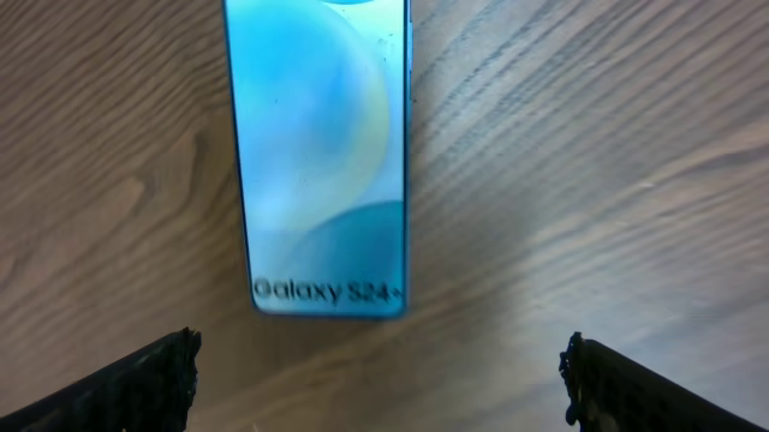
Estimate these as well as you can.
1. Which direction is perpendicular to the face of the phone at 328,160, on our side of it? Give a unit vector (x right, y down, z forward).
(-0.08, 0.25, -0.96)
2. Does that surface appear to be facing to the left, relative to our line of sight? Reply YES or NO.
YES
